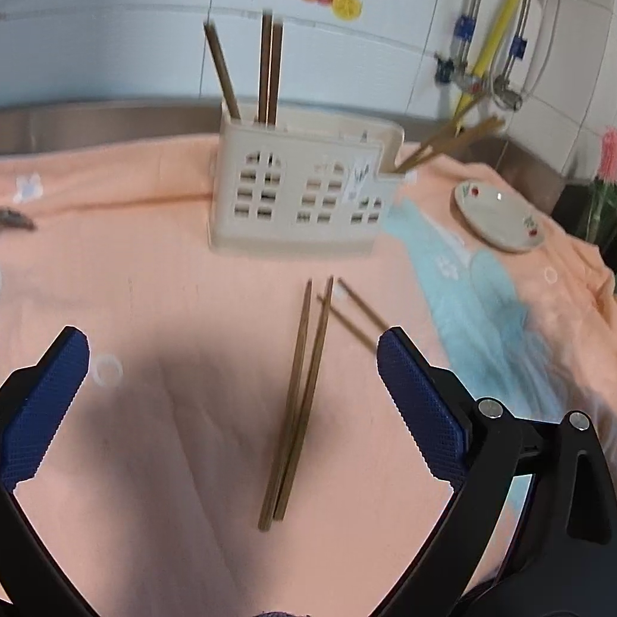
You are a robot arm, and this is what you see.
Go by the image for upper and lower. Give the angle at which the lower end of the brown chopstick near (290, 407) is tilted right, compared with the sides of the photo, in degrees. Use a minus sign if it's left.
-11
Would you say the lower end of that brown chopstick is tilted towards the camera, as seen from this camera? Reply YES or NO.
YES
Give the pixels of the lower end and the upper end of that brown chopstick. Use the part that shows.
(263, 531) and (310, 280)
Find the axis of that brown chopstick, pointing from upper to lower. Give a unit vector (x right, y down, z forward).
(-0.09, 0.73, -0.68)
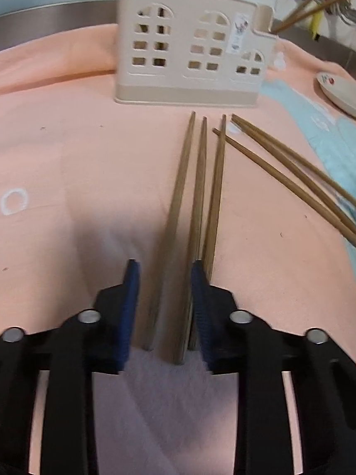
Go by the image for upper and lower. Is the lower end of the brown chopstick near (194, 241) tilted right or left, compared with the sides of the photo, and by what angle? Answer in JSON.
{"direction": "left", "degrees": 6}
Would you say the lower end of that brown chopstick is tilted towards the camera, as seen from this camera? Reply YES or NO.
YES
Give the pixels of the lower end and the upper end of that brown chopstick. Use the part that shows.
(179, 364) and (204, 116)
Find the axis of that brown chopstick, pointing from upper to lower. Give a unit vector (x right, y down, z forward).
(-0.12, 0.83, -0.54)
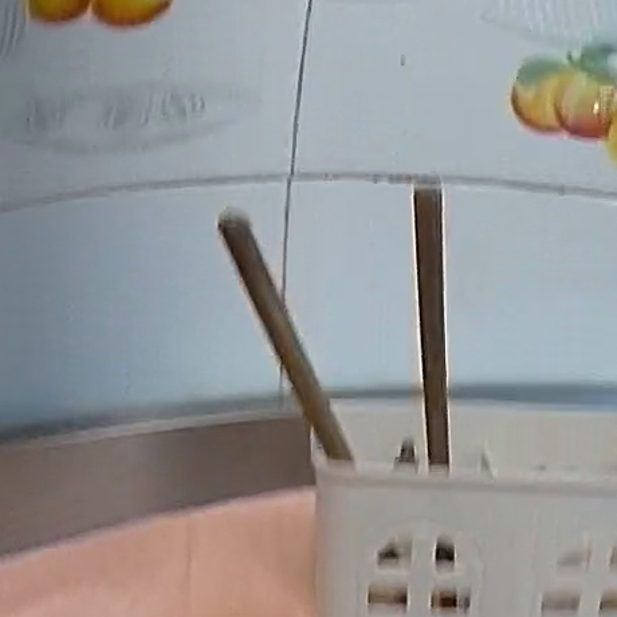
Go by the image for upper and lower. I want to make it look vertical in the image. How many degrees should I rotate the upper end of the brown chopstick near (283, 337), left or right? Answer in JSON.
{"turn": "right", "degrees": 25}
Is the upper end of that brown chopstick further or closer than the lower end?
Closer
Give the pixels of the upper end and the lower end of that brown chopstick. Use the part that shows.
(225, 211) and (343, 464)
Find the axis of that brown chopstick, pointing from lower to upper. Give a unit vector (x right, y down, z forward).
(-0.36, -0.82, -0.45)
